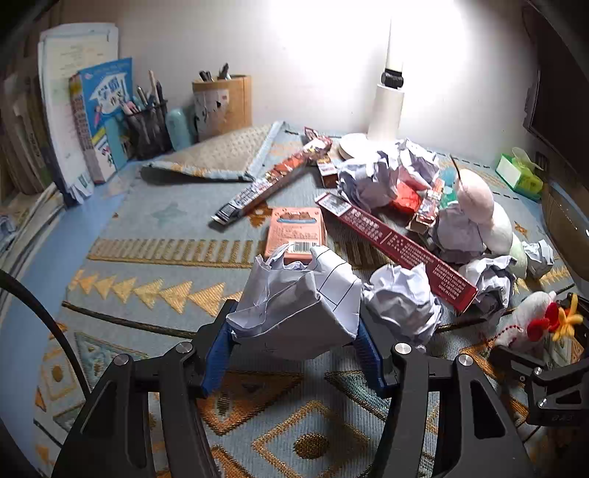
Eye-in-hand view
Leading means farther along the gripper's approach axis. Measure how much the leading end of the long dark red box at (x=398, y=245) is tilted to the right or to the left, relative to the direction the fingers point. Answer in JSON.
{"direction": "left", "degrees": 33}
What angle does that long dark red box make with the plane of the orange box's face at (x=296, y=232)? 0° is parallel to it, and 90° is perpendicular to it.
9°
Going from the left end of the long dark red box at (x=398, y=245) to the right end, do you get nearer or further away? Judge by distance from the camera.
nearer
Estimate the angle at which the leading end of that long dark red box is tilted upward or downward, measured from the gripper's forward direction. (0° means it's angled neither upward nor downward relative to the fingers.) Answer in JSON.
{"direction": "up", "degrees": 21}
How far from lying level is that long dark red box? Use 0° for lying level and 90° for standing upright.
9°
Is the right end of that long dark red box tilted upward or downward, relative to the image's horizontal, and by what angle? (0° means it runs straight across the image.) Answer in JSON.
{"direction": "down", "degrees": 34}
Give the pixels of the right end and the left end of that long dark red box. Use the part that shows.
(x=472, y=300) and (x=318, y=195)
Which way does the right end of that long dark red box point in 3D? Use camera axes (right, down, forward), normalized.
x=0.54, y=0.49, z=-0.69
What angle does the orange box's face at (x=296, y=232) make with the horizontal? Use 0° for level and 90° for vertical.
2°
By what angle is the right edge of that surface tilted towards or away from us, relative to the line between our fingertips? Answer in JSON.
{"direction": "towards", "degrees": 1}
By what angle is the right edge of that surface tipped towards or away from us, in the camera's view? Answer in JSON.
{"direction": "none", "degrees": 0}
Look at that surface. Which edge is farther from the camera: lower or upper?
the upper edge
